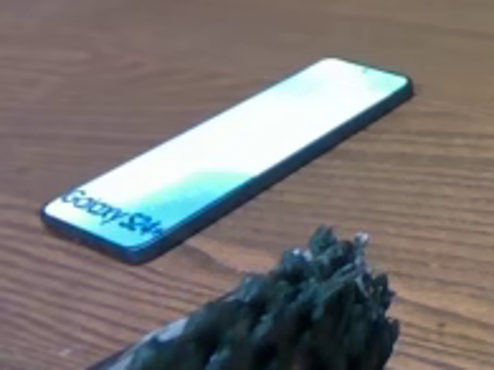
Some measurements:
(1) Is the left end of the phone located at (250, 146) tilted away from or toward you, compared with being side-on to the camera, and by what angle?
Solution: Toward by 23°
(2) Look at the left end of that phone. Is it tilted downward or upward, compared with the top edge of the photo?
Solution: Down
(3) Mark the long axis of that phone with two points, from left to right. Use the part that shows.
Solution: (66, 255) and (397, 59)
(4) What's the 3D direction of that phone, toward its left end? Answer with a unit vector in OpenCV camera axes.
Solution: [-0.76, 0.53, -0.37]
